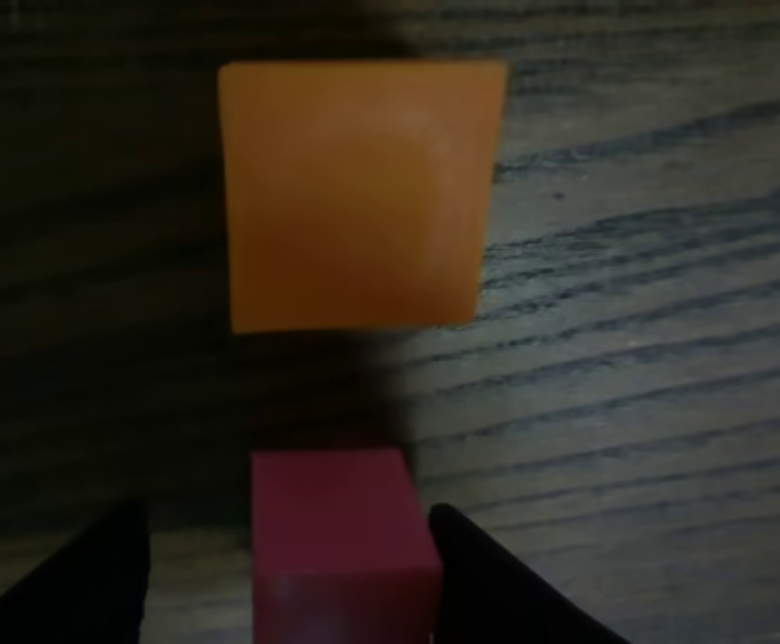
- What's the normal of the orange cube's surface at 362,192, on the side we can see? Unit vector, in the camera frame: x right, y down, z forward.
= x=0.22, y=0.44, z=-0.87
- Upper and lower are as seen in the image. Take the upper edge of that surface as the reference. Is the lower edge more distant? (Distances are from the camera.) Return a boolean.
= true
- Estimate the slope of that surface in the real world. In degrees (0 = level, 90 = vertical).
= 1°
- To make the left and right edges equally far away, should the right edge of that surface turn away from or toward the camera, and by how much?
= turn it 11° toward the camera
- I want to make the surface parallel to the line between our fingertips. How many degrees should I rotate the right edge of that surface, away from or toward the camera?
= turn it 6° toward the camera
